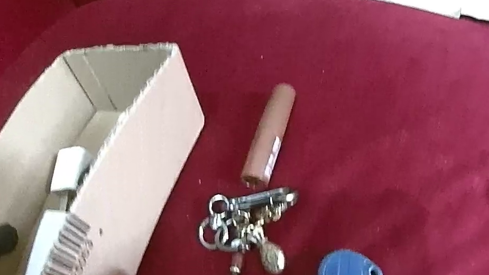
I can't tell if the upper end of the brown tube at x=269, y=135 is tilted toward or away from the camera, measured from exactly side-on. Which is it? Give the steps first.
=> Ends: upper x=287, y=84; lower x=252, y=187
Axis, lower to upper (right, down, forward): [0.29, -0.80, 0.53]
Result: away from the camera
